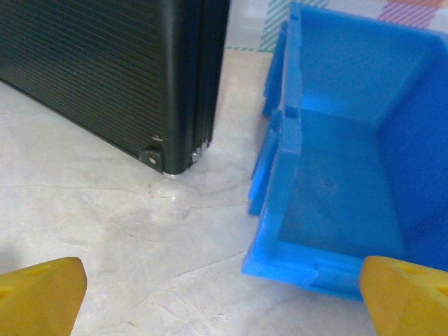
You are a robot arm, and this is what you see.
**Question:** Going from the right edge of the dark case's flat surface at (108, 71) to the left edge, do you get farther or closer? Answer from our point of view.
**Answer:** Farther

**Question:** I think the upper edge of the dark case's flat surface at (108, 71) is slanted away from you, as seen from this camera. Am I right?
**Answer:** No

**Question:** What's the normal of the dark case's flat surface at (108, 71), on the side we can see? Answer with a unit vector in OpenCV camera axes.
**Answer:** x=-0.48, y=0.64, z=-0.59

